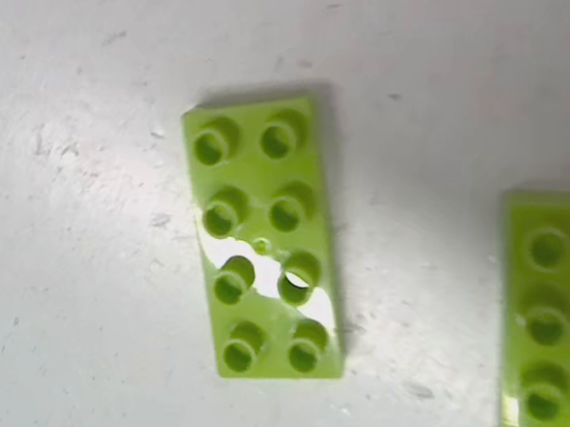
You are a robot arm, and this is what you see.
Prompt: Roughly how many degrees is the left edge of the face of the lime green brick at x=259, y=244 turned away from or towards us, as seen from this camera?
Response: away by 9 degrees

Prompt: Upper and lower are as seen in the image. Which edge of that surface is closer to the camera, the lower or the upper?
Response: upper

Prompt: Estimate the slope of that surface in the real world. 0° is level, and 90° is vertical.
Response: 1 degree

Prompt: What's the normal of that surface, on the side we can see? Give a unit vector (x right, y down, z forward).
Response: (-0.11, 0.33, -0.94)

